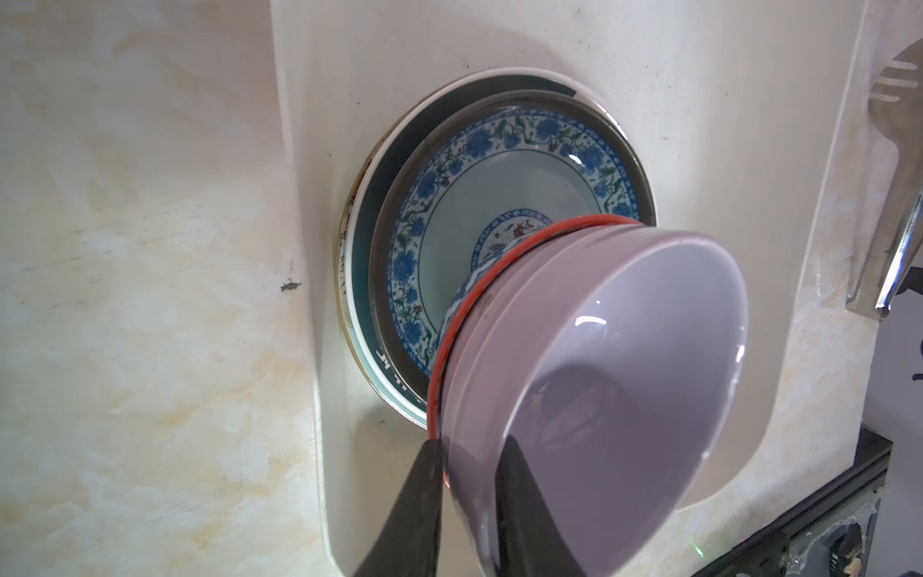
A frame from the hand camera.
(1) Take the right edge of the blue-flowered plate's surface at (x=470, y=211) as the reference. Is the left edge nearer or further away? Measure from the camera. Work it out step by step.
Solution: Normal (right, down, forward): [0.30, 0.27, -0.92]
Result: nearer
